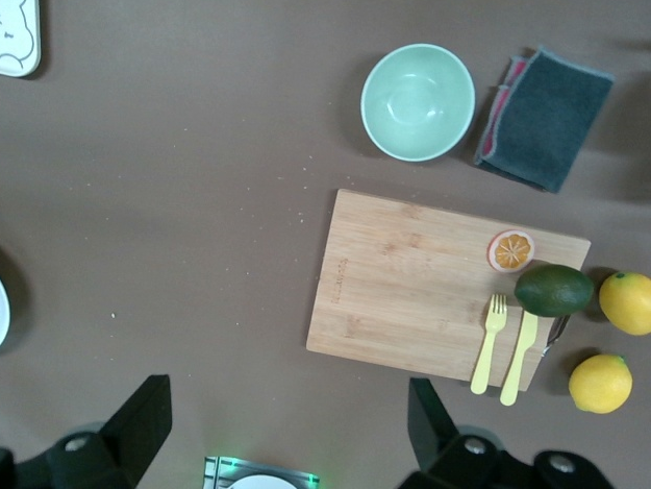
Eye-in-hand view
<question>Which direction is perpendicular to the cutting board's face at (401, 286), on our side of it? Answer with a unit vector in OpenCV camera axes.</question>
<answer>[-0.05, 0.33, -0.94]</answer>
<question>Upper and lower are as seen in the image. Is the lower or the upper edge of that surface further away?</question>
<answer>The lower edge.</answer>
